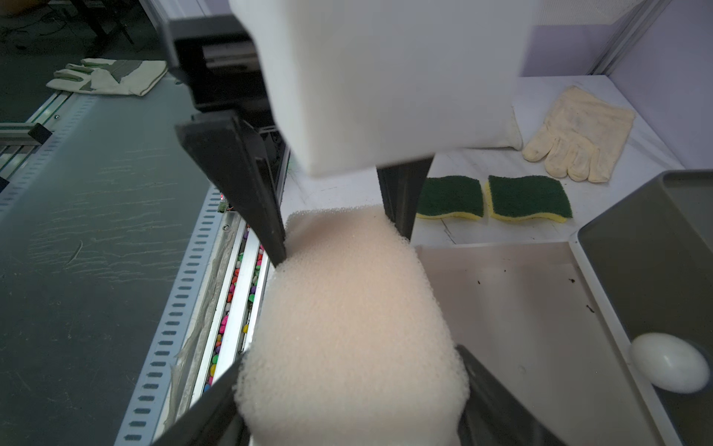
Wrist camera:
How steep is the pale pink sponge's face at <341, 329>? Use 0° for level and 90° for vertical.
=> 23 degrees
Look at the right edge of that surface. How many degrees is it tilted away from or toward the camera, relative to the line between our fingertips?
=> toward by 2 degrees
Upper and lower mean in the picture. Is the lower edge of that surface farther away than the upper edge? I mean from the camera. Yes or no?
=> no
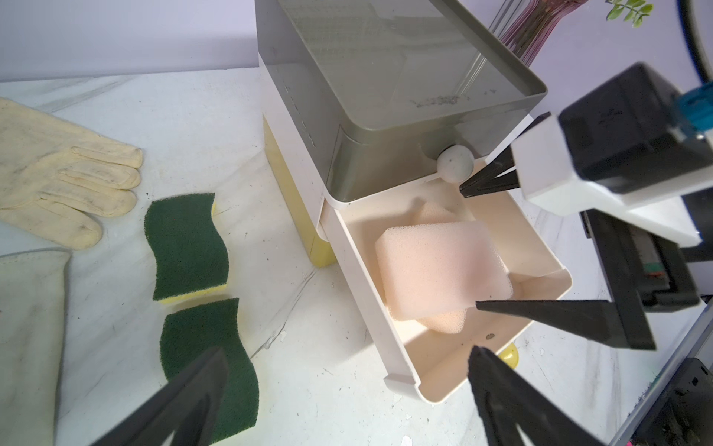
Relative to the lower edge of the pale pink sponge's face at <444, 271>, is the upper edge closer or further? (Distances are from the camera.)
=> further
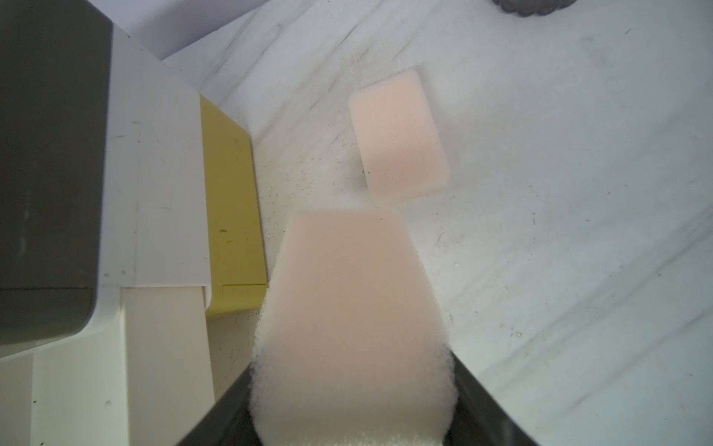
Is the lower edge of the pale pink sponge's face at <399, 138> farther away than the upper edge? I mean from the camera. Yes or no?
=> no
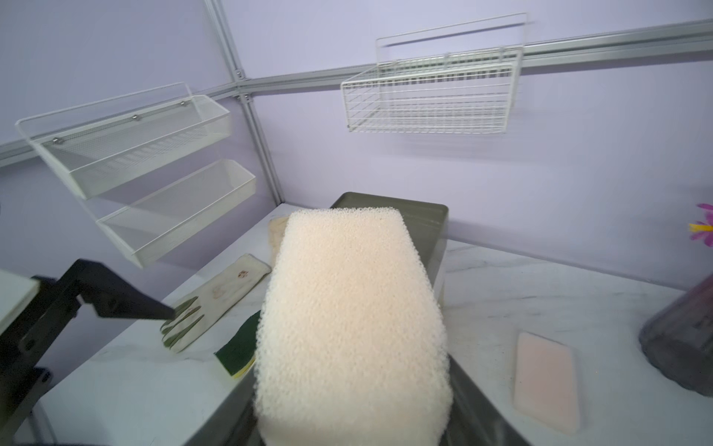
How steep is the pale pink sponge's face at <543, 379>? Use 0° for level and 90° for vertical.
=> 1 degree
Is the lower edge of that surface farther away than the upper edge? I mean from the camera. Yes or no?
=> no
